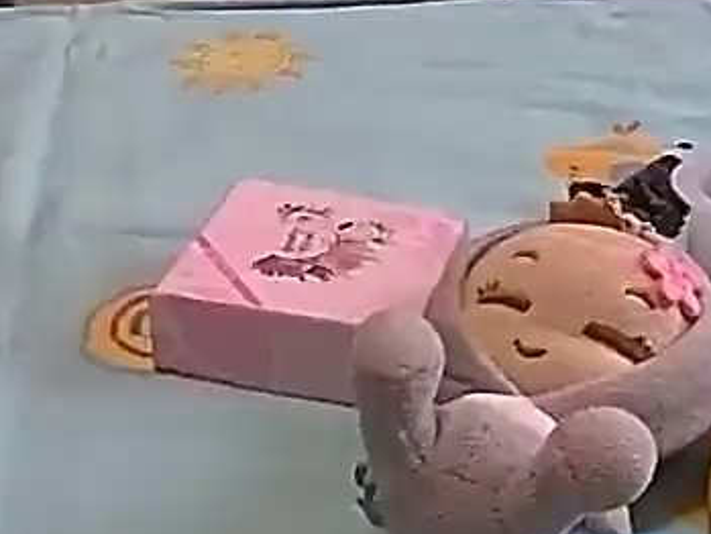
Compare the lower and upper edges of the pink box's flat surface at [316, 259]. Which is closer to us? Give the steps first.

Normal (right, down, forward): [0.02, -0.87, -0.50]
Result: Lower.

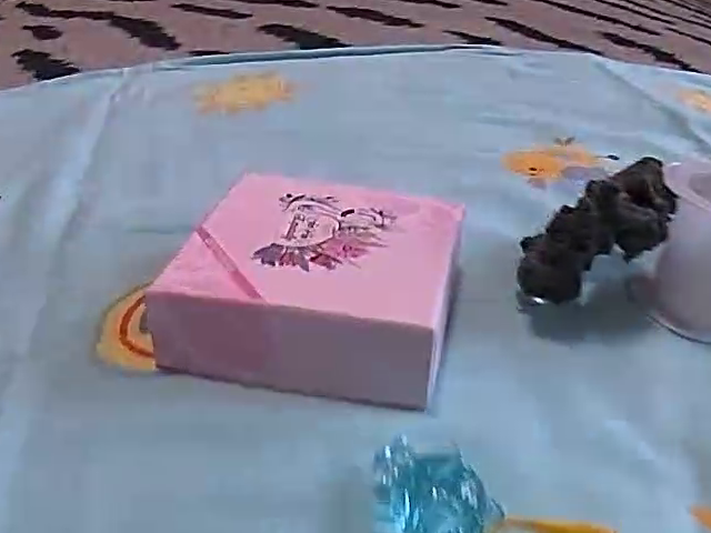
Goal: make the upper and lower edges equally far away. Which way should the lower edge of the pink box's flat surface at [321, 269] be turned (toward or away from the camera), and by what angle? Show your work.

Normal (right, down, forward): [0.03, -0.85, -0.53]
Result: Turn it 58 degrees away from the camera.

